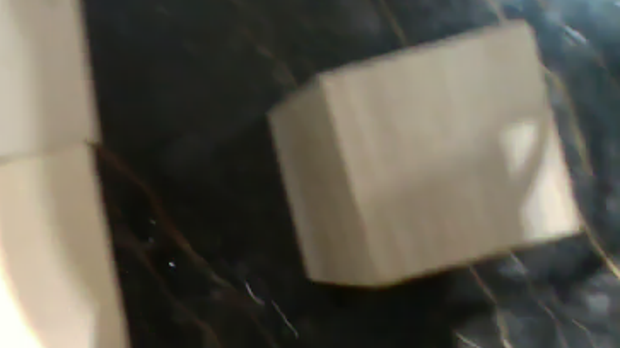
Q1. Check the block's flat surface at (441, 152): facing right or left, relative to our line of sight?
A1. right

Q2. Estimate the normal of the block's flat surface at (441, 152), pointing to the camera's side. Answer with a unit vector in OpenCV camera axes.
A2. x=0.28, y=-0.12, z=-0.95

